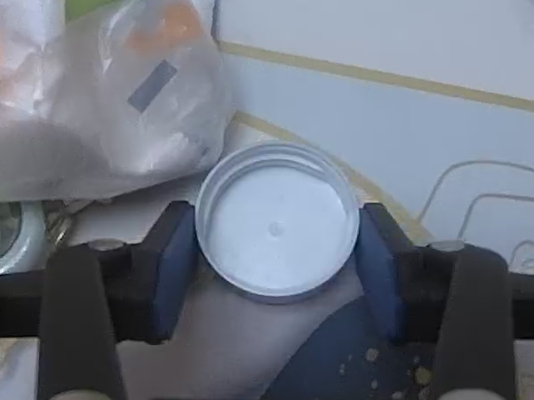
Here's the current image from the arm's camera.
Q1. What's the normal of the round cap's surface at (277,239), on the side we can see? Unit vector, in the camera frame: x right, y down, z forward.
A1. x=-0.05, y=0.28, z=-0.96

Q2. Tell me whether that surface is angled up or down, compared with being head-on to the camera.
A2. down

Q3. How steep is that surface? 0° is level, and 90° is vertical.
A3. 35 deg

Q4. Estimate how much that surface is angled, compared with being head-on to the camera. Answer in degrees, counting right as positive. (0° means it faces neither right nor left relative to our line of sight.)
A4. -2

